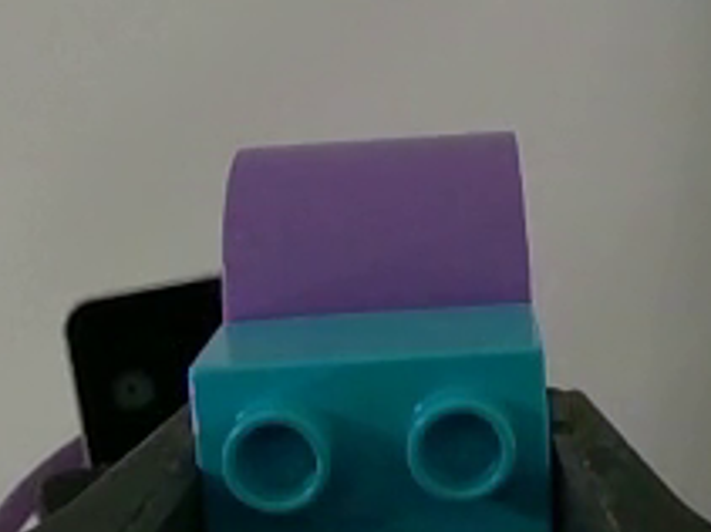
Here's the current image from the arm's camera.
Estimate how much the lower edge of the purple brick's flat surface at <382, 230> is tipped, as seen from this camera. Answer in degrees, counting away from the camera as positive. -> -32
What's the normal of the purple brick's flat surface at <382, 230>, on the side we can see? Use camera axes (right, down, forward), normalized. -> (-0.02, -0.51, -0.86)
